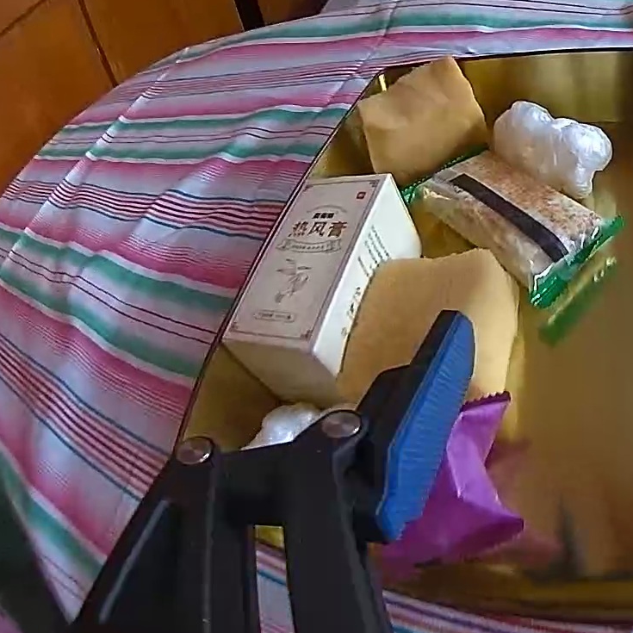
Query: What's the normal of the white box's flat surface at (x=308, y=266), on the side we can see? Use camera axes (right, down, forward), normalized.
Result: (-0.46, -0.57, -0.68)
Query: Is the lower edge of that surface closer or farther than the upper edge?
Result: closer
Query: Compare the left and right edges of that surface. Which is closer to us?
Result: the right edge
